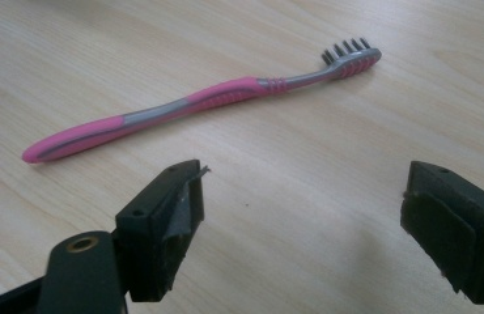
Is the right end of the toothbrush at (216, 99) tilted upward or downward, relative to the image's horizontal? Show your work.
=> Ends: right (381, 55); left (19, 153)
Result: Up
